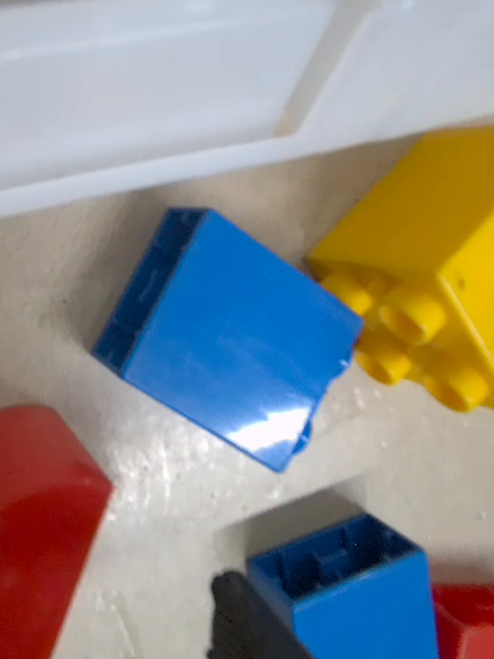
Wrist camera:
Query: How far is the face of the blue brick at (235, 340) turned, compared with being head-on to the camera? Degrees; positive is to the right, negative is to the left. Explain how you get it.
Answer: Normal (right, down, forward): [0.52, 0.19, -0.83]
Result: 31
